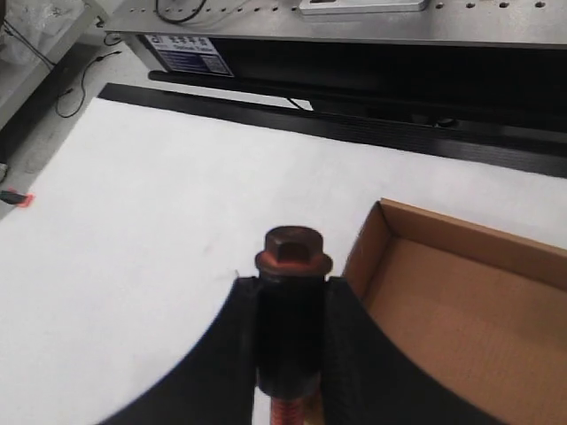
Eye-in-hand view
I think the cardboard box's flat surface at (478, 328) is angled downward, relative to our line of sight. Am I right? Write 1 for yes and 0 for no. 0
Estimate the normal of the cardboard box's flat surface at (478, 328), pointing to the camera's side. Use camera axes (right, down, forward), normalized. [-0.39, -0.48, -0.78]
